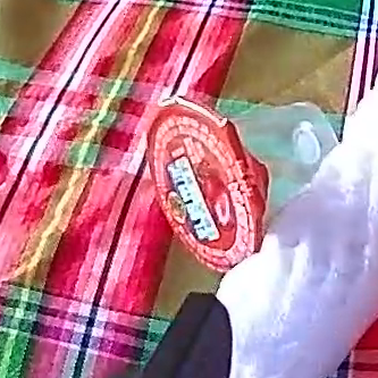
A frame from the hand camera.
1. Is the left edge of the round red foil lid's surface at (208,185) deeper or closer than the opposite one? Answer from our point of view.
deeper
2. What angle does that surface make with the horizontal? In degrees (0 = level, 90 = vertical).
77 deg
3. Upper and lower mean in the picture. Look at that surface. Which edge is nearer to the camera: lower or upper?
the upper edge
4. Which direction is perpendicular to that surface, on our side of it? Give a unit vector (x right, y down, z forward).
x=-0.82, y=0.31, z=-0.48
